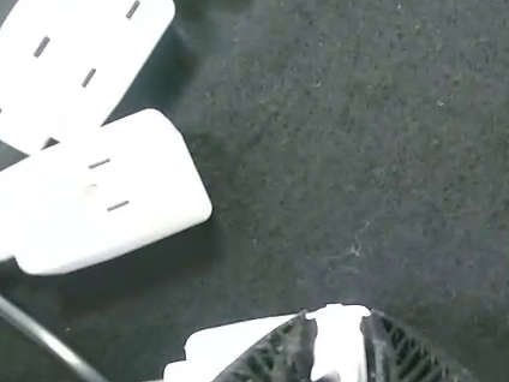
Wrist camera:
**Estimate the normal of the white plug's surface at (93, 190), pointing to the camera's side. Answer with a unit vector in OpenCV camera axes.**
[-0.16, -0.13, -0.98]

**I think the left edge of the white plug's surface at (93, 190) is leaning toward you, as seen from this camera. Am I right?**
no

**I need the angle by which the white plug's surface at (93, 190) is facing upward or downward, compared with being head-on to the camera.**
upward by 8 degrees

